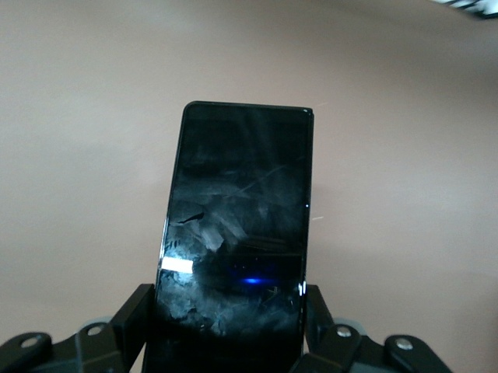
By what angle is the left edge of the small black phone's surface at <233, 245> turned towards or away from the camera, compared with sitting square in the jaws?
2 deg away from the camera

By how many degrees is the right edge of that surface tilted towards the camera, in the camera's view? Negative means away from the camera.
5

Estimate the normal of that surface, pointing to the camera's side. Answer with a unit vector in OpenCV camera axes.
(-0.04, -0.25, -0.97)

